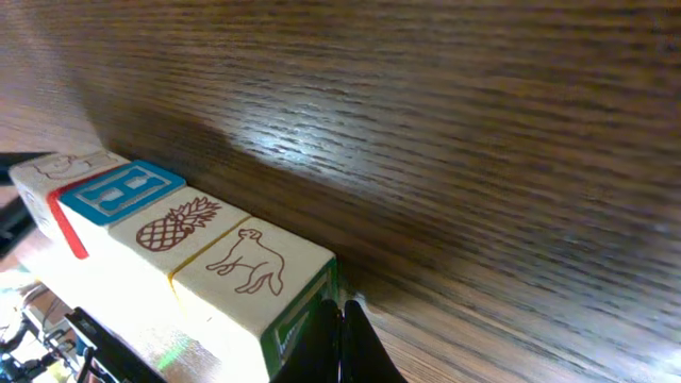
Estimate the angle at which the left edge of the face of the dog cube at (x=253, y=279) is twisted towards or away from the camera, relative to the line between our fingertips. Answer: 1° towards the camera
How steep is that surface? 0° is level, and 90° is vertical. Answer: 89°
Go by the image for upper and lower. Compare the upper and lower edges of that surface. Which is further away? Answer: The upper edge
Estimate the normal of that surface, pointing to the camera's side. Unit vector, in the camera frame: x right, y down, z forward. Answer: x=0.03, y=-0.84, z=-0.55
